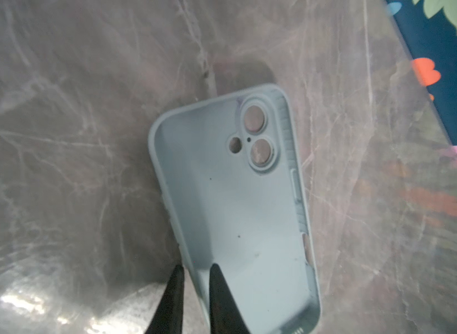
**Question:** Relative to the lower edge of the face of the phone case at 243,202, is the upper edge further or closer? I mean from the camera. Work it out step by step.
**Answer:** Normal (right, down, forward): x=0.49, y=0.10, z=-0.87
Result: Closer

